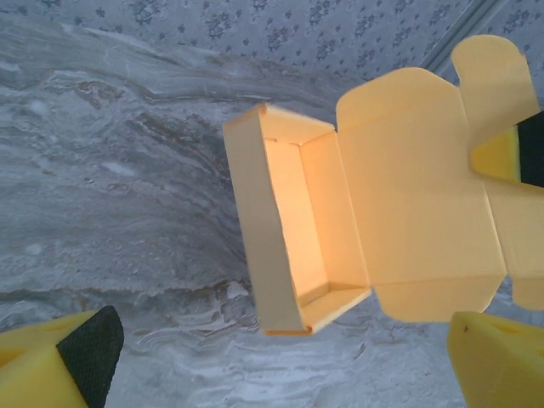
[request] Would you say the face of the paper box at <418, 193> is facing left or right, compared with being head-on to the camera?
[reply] left
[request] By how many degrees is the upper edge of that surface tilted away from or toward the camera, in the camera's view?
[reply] toward by 1°
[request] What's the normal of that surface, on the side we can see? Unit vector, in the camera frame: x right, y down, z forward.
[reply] x=-0.61, y=0.05, z=-0.79
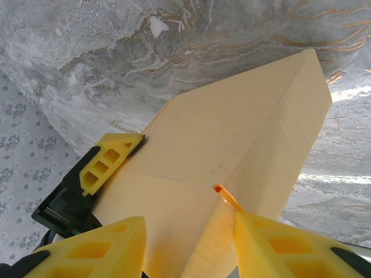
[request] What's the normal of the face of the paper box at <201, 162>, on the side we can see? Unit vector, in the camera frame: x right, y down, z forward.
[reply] x=-0.59, y=-0.69, z=-0.43
